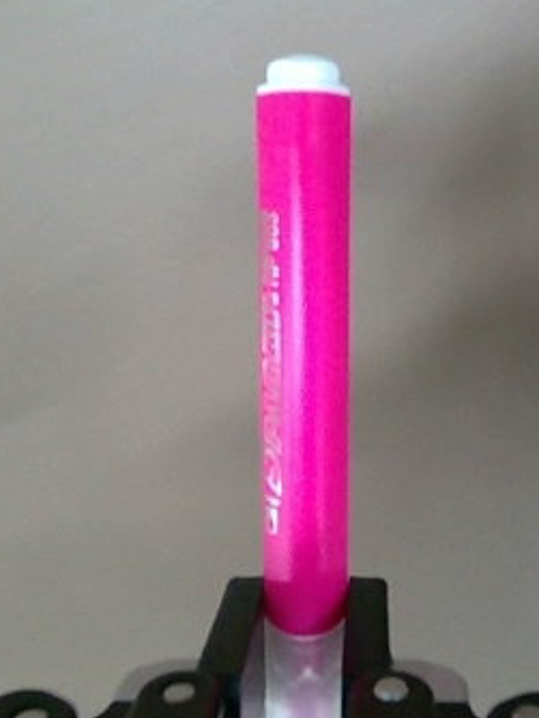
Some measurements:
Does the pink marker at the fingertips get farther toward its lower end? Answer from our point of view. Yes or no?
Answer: yes
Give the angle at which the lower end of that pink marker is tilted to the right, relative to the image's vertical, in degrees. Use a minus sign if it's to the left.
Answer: 0
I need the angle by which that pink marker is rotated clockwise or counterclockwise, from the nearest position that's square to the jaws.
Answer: 2° clockwise
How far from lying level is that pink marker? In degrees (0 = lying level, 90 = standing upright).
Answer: 8°
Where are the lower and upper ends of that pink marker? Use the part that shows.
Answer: (306, 633) and (303, 56)
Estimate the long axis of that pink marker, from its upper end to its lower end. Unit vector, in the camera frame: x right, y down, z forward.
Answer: x=0.02, y=0.96, z=0.27
